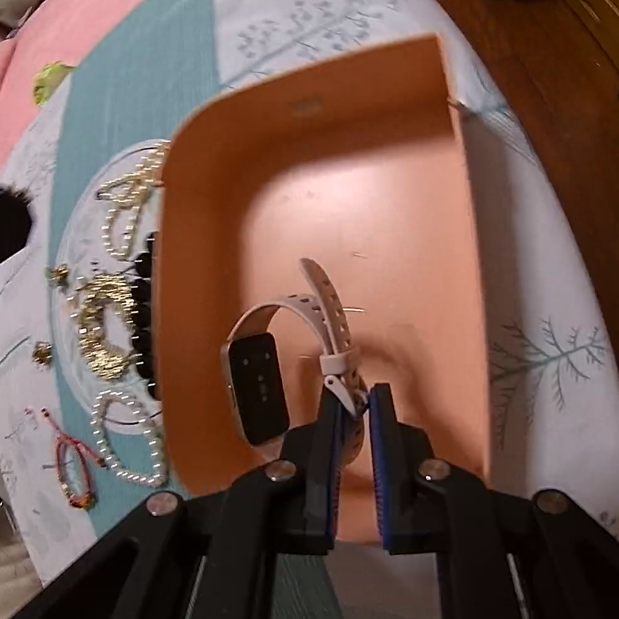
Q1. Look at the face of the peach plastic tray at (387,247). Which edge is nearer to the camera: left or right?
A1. Right

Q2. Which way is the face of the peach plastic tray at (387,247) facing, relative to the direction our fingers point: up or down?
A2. Up

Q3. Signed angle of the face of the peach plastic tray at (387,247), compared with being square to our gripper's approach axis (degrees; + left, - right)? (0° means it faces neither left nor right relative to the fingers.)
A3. 21

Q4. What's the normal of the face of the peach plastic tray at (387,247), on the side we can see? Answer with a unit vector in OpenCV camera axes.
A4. x=-0.44, y=-0.06, z=-0.90

